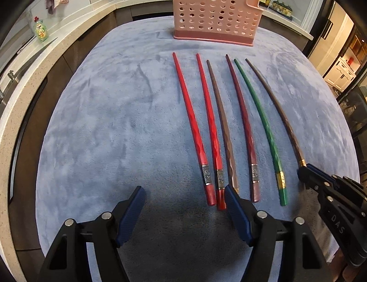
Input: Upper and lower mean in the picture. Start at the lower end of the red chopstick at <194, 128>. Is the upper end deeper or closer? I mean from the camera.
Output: deeper
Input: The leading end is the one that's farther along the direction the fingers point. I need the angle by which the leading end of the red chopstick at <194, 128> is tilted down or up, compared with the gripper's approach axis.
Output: up by 53 deg
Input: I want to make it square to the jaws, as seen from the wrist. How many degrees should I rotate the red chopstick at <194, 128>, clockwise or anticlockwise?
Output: turn it clockwise by 13 deg
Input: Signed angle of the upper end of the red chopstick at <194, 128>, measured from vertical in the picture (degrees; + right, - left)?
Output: -14
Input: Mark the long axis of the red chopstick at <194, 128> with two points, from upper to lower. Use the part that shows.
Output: <173, 52> and <212, 205>
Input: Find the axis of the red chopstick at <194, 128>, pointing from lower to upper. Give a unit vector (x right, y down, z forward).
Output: x=-0.19, y=-0.89, z=0.41
